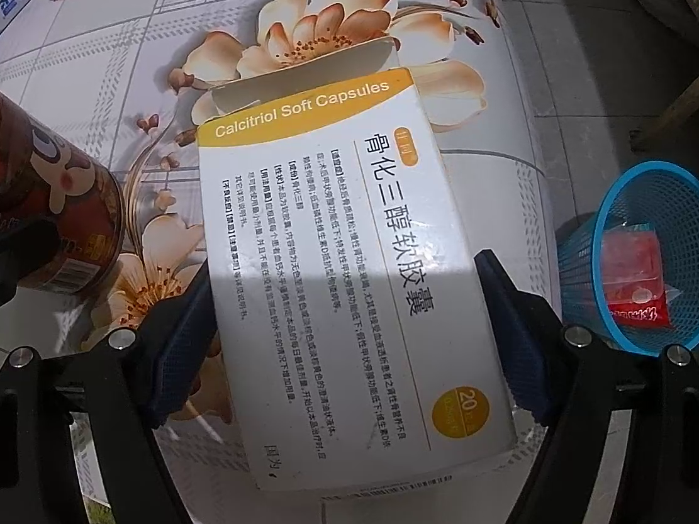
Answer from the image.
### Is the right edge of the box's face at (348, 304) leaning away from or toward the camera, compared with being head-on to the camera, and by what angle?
6° toward

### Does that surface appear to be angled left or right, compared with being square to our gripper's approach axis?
Left

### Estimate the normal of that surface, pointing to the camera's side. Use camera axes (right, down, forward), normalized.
(-0.10, -0.14, -0.98)

